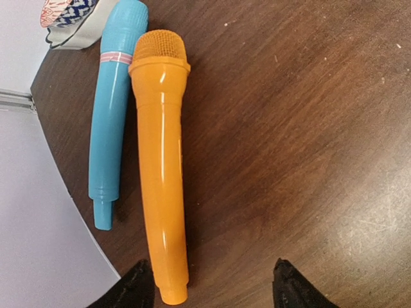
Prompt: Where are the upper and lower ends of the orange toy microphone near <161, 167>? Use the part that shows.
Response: <159, 30> and <176, 304>

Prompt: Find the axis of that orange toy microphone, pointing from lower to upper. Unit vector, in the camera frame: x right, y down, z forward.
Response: [-0.04, -1.00, -0.07]

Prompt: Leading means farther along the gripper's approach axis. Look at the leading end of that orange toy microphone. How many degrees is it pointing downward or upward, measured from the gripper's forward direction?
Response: upward by 71°

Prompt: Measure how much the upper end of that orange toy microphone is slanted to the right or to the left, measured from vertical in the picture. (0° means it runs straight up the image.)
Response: to the left by 4°

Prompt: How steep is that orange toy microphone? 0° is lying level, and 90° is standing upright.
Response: 5°

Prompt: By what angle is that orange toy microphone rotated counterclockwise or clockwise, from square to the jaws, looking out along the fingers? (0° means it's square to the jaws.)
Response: counterclockwise by 2°

